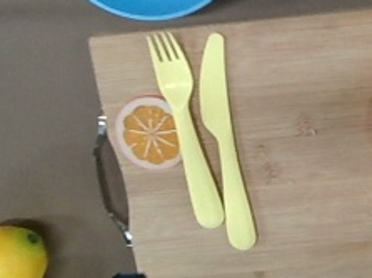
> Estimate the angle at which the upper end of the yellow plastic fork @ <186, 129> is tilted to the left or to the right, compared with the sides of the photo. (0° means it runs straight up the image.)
To the left by 14 degrees
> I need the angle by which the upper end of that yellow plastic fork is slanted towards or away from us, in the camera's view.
Towards us by 19 degrees
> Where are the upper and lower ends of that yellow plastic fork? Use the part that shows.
<163, 31> and <210, 228>
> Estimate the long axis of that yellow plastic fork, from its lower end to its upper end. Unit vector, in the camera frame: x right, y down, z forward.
(-0.23, -0.92, -0.33)
